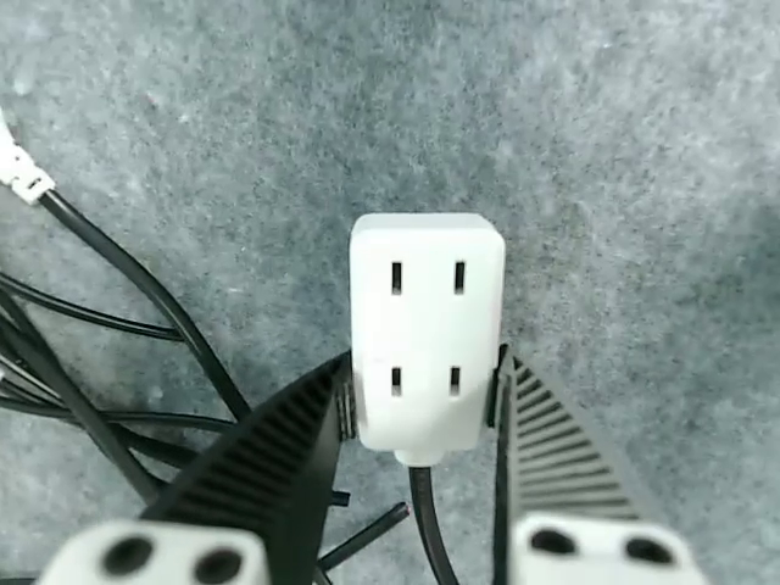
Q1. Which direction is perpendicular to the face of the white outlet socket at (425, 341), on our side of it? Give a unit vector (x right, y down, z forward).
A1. [-0.03, 0.33, -0.94]

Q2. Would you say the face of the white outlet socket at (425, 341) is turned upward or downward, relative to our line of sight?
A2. downward

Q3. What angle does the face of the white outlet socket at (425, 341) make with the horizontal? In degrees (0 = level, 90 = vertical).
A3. 4°

